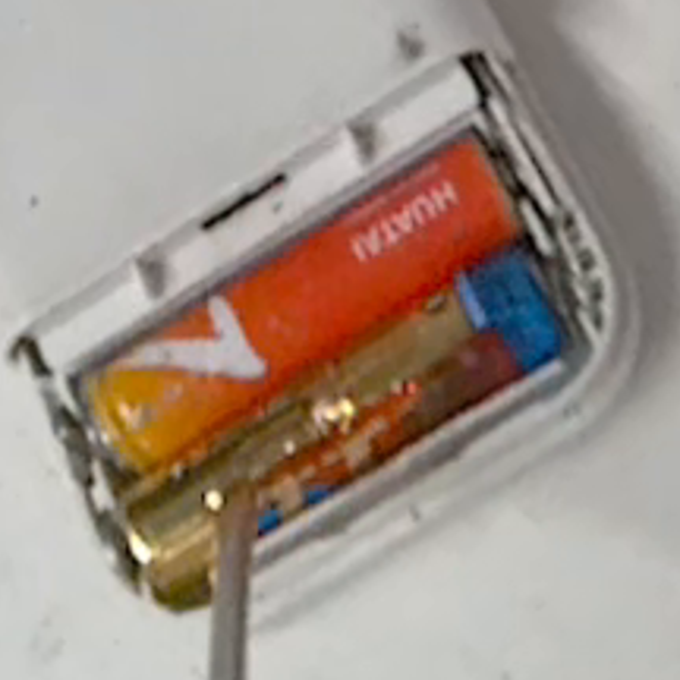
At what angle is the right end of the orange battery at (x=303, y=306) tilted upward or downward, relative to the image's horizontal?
upward by 32 deg
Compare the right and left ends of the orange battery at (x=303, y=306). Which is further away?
the left end
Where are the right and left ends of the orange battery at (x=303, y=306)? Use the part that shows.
(x=501, y=180) and (x=101, y=434)
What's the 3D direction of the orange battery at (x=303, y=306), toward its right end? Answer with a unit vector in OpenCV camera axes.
(0.86, -0.50, -0.13)
